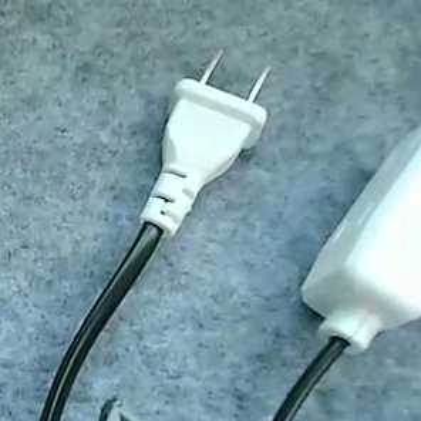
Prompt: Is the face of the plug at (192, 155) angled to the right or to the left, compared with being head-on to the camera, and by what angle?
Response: 14° right

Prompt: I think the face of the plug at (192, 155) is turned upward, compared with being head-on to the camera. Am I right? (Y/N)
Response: Y

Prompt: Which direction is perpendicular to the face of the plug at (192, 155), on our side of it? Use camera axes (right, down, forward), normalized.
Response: [0.25, -0.36, -0.90]

